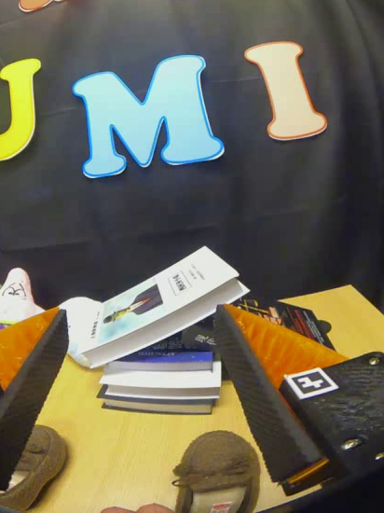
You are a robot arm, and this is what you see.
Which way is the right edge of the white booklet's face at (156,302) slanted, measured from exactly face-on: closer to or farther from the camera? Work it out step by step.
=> Normal (right, down, forward): x=-0.51, y=-0.79, z=-0.34
Result: closer to the camera
